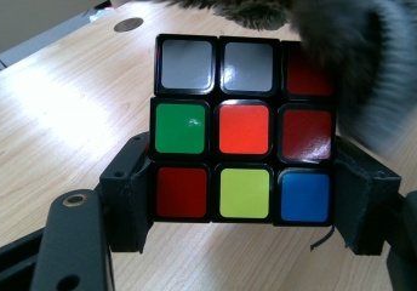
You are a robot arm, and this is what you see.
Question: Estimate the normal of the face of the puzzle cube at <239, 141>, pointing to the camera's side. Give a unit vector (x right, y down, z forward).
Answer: x=-0.02, y=0.00, z=-1.00

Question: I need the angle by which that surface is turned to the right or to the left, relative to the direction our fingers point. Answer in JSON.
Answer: {"direction": "left", "degrees": 1}

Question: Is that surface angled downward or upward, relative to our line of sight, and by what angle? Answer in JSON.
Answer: {"direction": "up", "degrees": 1}

